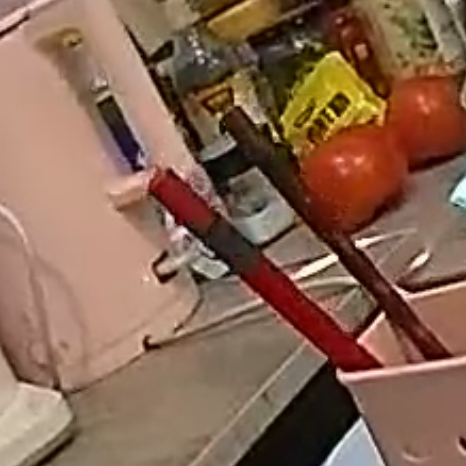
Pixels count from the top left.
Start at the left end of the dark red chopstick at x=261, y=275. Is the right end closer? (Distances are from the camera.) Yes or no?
no

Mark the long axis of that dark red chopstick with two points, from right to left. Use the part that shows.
x=371, y=377 and x=152, y=171

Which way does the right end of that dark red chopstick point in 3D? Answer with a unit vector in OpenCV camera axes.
x=0.72, y=0.68, z=0.14

